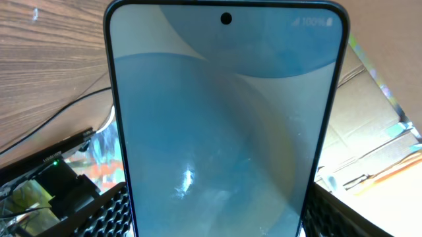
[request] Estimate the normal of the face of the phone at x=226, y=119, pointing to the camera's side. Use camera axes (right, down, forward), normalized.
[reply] [-0.05, 0.34, -0.94]
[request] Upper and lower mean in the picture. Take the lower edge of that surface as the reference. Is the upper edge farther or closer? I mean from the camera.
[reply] Closer.
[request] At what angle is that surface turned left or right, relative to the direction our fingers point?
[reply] 2° left.
